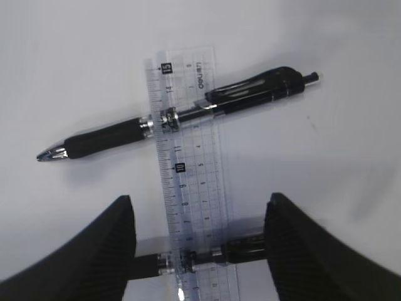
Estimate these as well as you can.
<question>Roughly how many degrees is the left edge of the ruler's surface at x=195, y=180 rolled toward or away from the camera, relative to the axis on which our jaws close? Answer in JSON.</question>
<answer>{"direction": "toward", "degrees": 3}</answer>
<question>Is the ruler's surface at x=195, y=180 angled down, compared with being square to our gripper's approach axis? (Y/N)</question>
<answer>N</answer>
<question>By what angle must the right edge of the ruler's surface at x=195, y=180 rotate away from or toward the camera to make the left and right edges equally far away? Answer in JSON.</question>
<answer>{"turn": "toward", "degrees": 4}</answer>
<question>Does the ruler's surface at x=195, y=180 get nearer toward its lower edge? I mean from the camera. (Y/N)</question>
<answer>N</answer>
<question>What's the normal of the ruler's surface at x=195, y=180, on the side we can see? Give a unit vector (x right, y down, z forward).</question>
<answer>[0.08, 0.22, -0.97]</answer>
